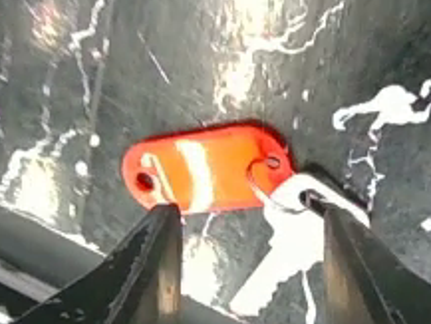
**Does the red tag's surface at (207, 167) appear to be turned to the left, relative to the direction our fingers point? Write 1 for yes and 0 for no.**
1

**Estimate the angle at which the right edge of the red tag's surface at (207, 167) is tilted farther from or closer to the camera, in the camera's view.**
30° closer

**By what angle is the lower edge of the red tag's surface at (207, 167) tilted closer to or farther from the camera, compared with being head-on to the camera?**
27° farther

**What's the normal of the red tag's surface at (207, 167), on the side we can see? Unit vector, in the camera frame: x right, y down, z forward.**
(-0.45, 0.40, -0.80)

